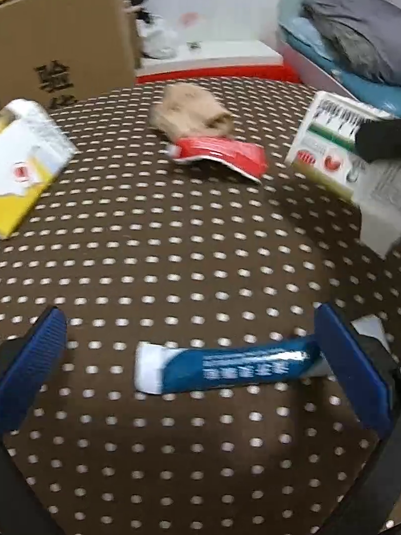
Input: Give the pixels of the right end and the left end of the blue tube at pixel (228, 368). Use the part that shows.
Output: (322, 355) and (133, 372)
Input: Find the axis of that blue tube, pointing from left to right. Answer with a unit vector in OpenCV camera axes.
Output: [0.99, -0.09, -0.08]
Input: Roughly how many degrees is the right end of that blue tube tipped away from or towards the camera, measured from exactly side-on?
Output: Towards by 1°
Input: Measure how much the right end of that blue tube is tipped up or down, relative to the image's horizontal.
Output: Up by 5°
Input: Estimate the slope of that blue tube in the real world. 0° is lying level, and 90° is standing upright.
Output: 5°
